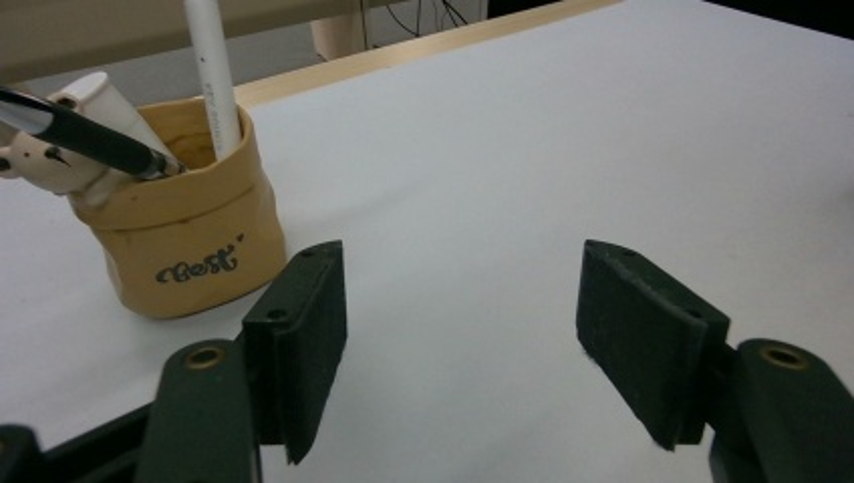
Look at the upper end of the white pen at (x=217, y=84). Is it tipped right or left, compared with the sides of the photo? left
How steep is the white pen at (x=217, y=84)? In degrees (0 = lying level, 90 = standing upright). 63°
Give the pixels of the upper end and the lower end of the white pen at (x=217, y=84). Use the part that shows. (x=201, y=0) and (x=231, y=159)
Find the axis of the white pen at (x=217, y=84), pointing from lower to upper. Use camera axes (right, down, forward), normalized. (-0.05, -0.95, -0.32)
